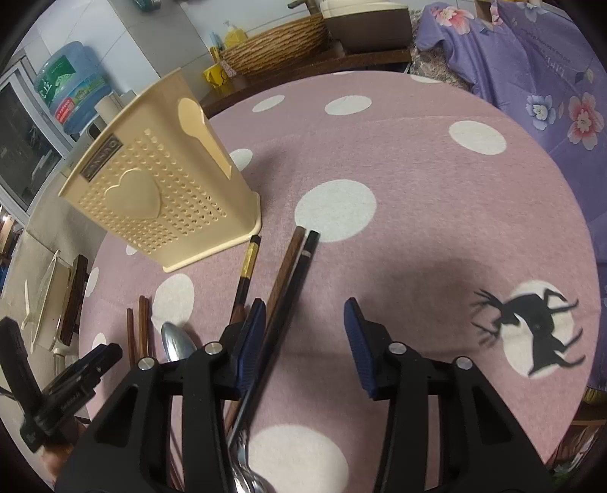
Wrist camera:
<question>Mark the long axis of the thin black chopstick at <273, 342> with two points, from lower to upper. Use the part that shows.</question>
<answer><231, 449> and <315, 231></answer>
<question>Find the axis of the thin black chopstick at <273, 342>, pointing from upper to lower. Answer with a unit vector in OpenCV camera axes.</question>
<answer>[-0.33, 0.85, -0.40]</answer>
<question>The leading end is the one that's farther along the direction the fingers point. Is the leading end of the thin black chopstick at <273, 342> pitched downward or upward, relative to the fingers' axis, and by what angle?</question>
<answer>50° upward</answer>
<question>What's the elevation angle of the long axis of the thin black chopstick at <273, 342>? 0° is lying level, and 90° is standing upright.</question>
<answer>0°</answer>
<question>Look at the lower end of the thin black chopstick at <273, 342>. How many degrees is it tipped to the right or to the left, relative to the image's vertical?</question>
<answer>21° to the left</answer>
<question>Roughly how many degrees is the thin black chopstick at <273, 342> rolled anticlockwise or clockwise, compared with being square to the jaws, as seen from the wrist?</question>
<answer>25° clockwise</answer>
